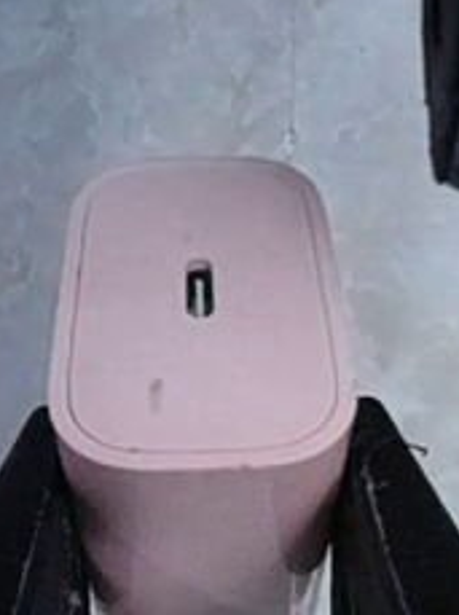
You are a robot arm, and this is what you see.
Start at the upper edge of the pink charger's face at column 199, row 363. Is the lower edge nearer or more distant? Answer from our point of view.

Nearer.

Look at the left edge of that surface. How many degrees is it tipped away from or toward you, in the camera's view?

3° away.

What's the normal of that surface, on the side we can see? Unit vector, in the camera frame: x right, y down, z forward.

[-0.02, -0.58, -0.81]

